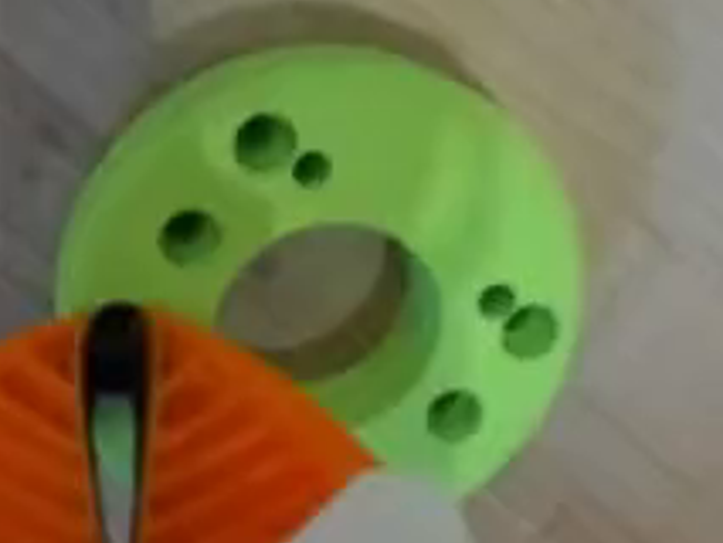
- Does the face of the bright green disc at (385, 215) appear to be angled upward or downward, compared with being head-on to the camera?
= down
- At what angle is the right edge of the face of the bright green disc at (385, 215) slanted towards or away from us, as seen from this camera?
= away by 19 degrees
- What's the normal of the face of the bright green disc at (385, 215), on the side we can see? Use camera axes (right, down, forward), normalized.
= [0.29, 0.34, -0.90]
